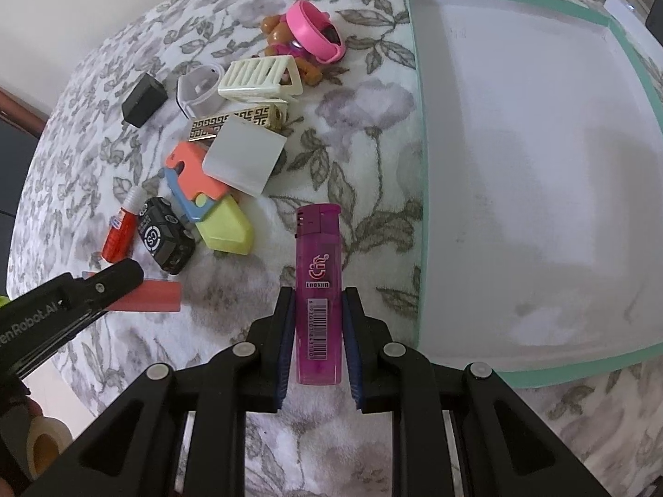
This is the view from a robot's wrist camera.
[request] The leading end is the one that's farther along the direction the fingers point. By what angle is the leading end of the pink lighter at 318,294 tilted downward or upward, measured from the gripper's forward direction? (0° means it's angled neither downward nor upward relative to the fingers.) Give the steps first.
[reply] Ends: upper 317,203; lower 318,385
Axis, lower to upper (right, down, forward): (-0.02, -0.97, 0.24)
Fingers: (-0.06, -0.35, 0.94)
Result: Up by 55 degrees
